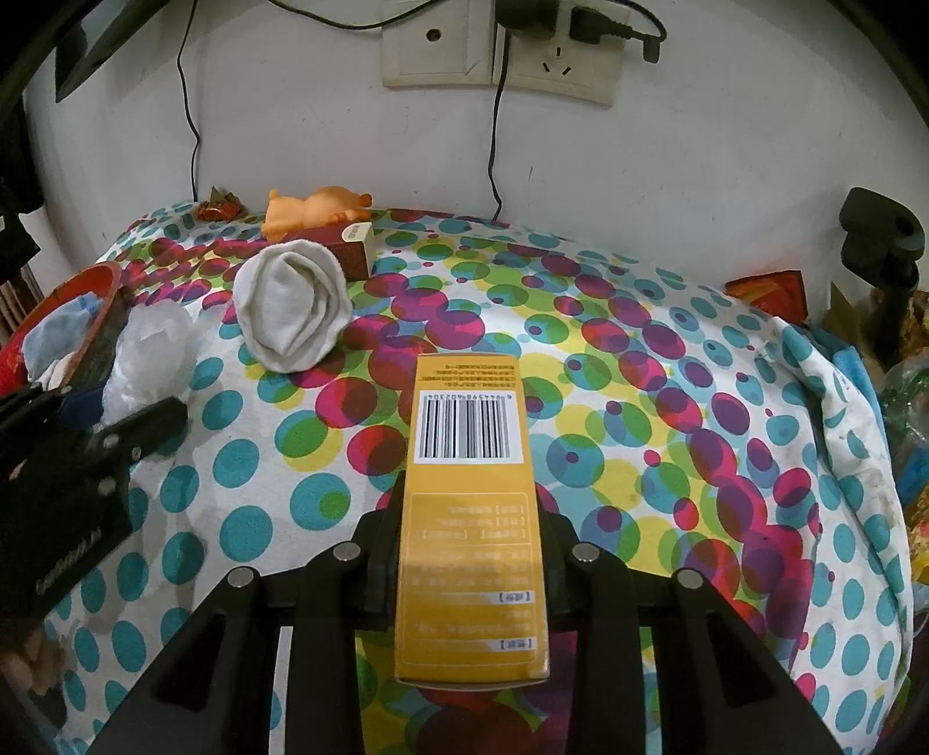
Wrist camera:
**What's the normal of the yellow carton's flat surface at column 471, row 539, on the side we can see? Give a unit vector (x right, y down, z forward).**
[0.00, -0.67, -0.75]

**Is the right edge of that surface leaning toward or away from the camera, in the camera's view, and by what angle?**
1 degree away from the camera.

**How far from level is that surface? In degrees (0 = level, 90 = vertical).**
2 degrees.

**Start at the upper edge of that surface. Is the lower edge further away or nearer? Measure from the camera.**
Nearer.

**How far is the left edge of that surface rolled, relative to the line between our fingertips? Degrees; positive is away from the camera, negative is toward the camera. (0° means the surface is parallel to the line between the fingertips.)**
0

